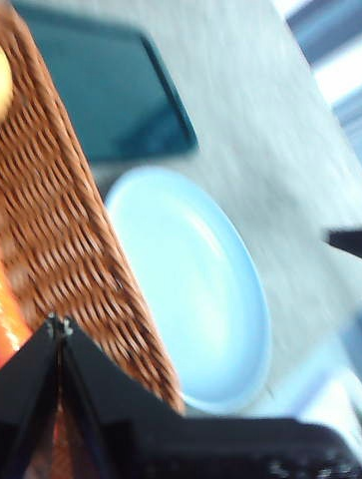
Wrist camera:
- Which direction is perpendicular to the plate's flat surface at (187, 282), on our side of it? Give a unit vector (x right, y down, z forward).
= [0.76, -0.35, -0.55]
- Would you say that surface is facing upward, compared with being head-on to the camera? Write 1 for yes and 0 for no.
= 1
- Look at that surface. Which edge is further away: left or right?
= right
